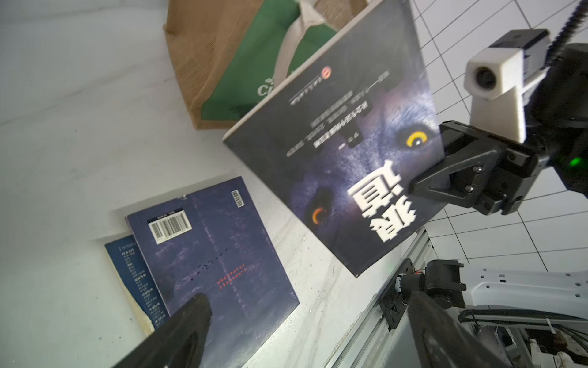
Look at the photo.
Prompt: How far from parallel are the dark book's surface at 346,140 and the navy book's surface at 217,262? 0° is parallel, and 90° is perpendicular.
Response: 52 degrees

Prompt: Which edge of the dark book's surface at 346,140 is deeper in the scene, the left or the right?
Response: the right edge

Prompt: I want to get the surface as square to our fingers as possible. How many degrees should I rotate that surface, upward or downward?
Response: turn it upward by 2 degrees

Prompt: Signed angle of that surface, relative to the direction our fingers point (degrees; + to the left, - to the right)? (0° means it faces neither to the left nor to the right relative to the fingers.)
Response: -14

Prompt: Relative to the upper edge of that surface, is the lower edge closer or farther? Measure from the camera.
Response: farther

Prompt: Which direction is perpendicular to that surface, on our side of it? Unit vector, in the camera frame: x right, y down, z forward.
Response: x=0.21, y=0.47, z=-0.86

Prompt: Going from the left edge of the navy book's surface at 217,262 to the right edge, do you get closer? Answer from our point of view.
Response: nope

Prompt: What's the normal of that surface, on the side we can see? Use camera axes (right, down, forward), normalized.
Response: x=0.58, y=-0.32, z=-0.75

